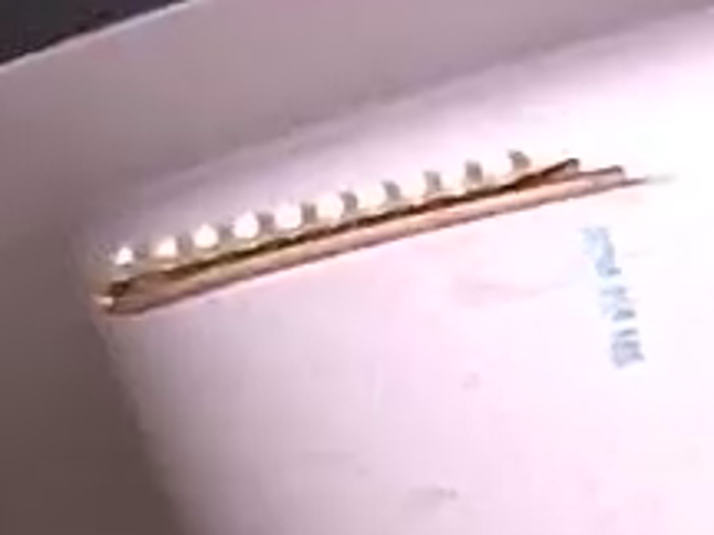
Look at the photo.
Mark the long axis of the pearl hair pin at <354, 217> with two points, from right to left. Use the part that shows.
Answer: <618, 156> and <92, 286>
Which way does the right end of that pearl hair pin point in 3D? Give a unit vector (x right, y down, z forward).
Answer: (0.97, -0.23, 0.03)
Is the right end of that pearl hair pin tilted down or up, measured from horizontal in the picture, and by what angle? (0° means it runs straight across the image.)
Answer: Up by 14°.
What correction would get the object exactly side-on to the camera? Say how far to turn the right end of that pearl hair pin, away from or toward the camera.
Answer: Turn it toward the camera by 2°.
